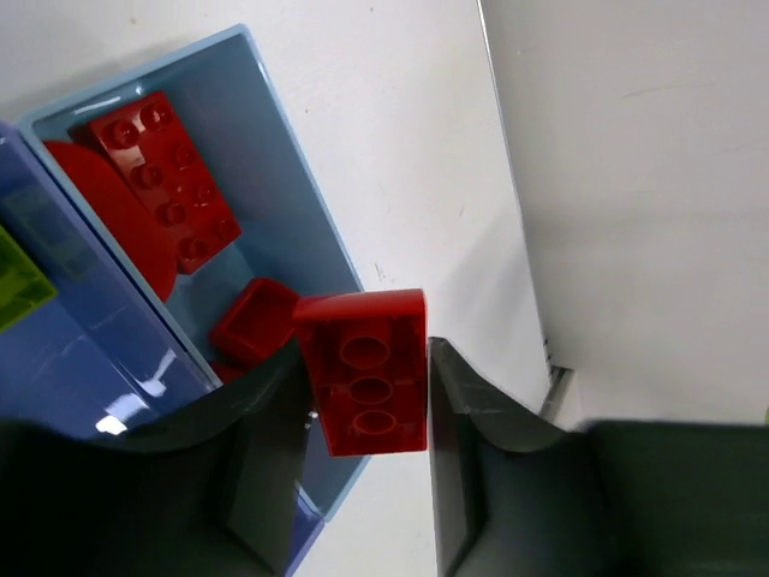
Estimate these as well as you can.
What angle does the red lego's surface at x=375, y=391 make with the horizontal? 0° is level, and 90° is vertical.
56 degrees.
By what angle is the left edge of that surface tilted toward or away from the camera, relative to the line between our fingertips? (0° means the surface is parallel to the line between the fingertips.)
Toward the camera by 2 degrees.
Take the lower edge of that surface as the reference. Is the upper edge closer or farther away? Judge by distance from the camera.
Closer.
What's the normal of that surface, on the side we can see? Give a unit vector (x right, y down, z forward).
x=0.03, y=0.56, z=-0.83
